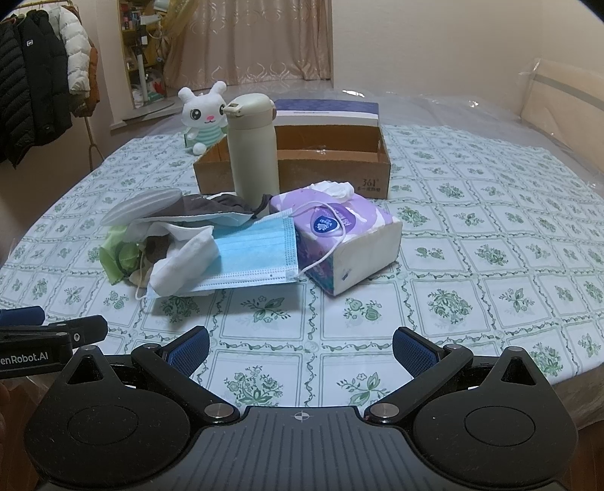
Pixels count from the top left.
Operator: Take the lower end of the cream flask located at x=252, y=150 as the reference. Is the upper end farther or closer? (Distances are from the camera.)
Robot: Closer.
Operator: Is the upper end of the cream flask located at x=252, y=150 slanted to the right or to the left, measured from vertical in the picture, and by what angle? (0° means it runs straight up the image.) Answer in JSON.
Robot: {"direction": "left", "degrees": 6}
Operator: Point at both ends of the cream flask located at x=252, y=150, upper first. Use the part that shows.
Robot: x=246, y=93 and x=258, y=208
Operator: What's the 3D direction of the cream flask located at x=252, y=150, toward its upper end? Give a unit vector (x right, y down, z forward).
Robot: [-0.02, -0.78, -0.62]
